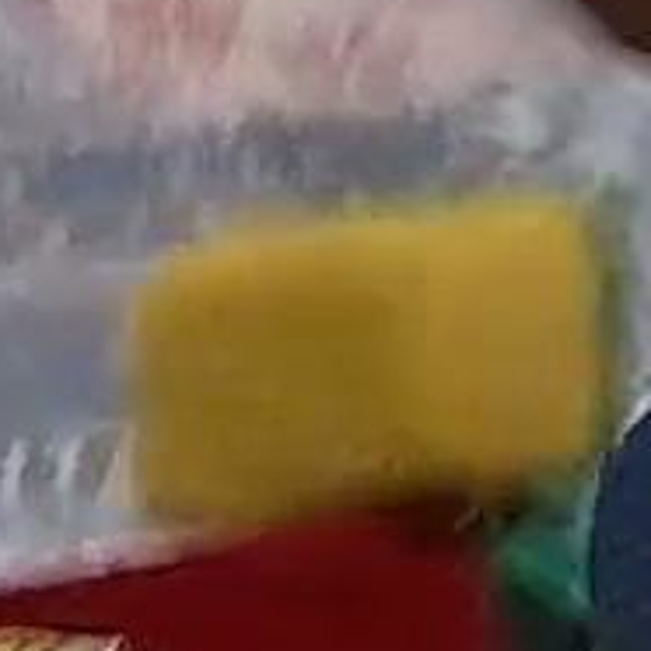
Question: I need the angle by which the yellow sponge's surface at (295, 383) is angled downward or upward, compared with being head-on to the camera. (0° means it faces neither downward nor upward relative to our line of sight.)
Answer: down by 8°

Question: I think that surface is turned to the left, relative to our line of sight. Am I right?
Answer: yes

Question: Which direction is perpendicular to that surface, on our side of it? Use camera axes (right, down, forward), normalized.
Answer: (-0.57, 0.10, -0.81)

